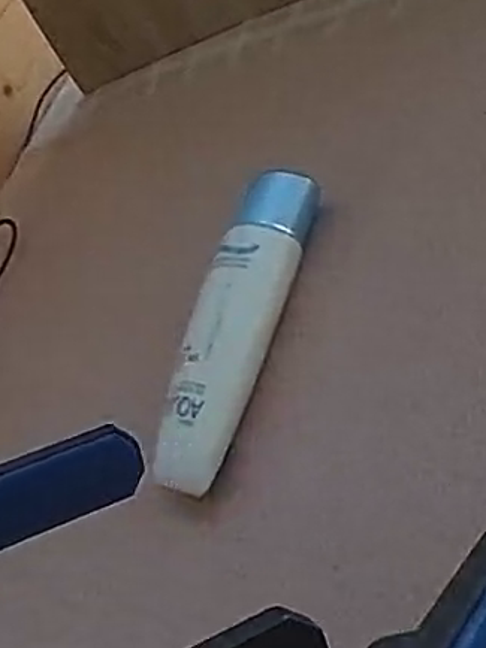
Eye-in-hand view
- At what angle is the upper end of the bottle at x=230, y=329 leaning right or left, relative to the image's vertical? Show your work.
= Ends: upper x=294, y=170; lower x=178, y=491
Result: right by 20°
